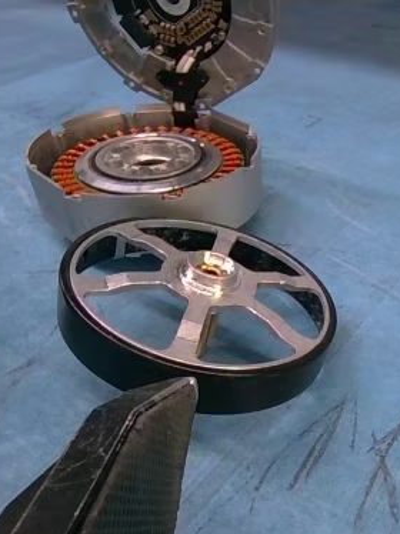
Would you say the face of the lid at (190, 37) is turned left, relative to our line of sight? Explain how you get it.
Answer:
Normal (right, down, forward): x=-0.34, y=0.48, z=-0.81
Result: Yes.
